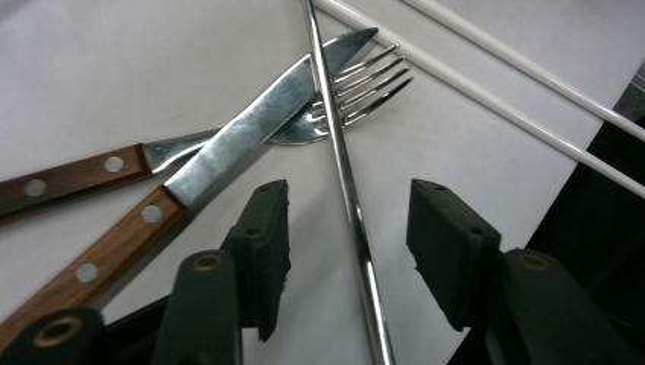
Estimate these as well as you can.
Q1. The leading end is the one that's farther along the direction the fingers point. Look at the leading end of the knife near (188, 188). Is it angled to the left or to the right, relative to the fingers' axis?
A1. Right.

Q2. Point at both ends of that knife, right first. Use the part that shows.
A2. (317, 68) and (8, 355)

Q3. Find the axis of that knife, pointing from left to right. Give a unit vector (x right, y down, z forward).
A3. (0.66, -0.71, 0.25)

